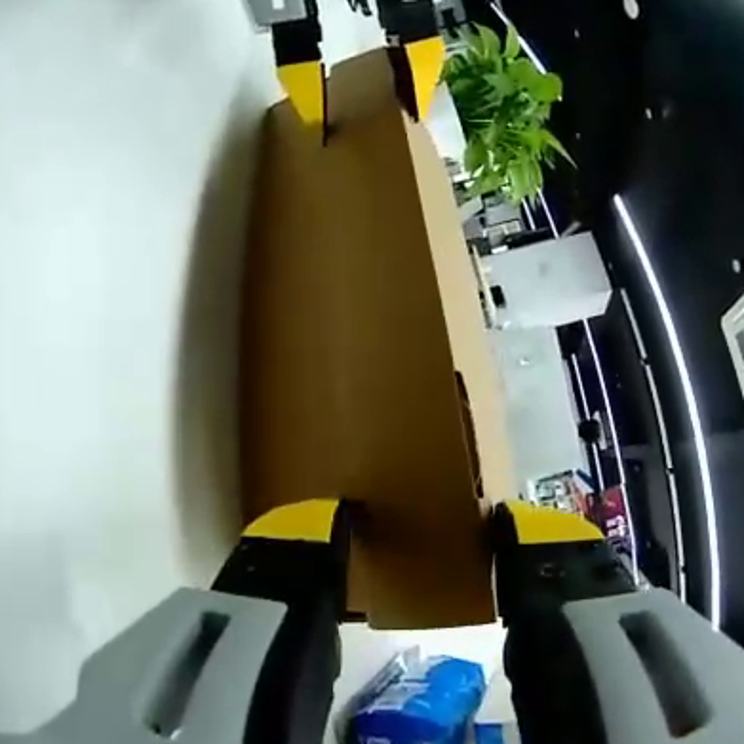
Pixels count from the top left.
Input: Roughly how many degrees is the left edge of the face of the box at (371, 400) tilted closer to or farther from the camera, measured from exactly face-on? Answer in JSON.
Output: {"direction": "farther", "degrees": 29}
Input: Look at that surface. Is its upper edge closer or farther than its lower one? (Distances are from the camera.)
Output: farther
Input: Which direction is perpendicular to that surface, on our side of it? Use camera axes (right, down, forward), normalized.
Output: x=-0.47, y=-0.22, z=-0.85
